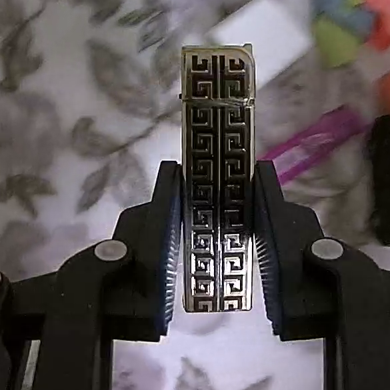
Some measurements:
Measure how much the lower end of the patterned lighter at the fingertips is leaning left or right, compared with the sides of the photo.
0 degrees.

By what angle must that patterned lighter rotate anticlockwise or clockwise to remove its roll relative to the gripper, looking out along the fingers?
Turn it 1 degree clockwise.

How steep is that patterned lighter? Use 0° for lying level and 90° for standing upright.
19 degrees.

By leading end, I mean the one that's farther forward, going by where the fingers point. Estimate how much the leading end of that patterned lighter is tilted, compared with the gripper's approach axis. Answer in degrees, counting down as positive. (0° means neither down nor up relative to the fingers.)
-73

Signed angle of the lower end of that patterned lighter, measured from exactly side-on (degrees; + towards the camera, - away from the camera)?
-15

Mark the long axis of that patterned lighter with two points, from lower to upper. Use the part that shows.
(217, 311) and (217, 46)

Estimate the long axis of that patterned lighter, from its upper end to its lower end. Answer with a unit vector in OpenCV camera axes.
(0.01, 0.96, 0.27)

